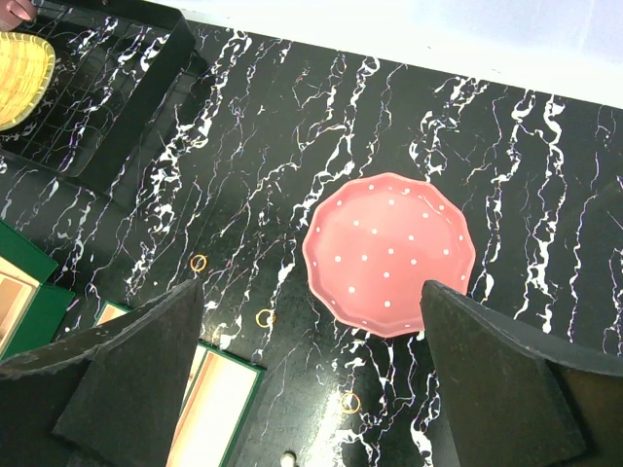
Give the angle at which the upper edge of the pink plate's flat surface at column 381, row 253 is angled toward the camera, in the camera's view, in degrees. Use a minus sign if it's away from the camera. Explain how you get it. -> Normal (right, down, forward): x=-0.12, y=-0.31, z=-0.94
Result: -15
